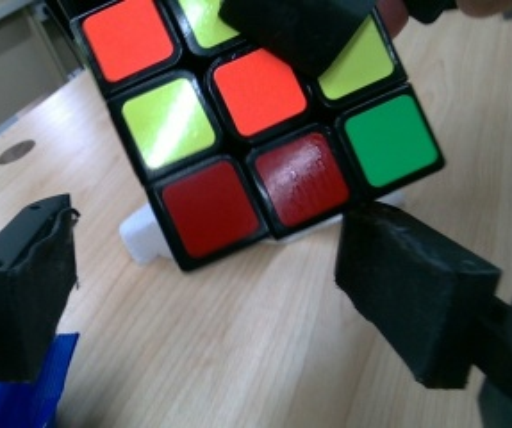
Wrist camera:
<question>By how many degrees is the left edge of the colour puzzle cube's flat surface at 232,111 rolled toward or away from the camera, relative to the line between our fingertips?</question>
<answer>1 deg away from the camera.</answer>
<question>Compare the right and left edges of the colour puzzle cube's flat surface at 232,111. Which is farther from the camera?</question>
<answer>The right edge.</answer>
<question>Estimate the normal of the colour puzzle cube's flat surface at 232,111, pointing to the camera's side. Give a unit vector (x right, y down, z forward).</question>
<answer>(0.20, 0.03, -0.98)</answer>
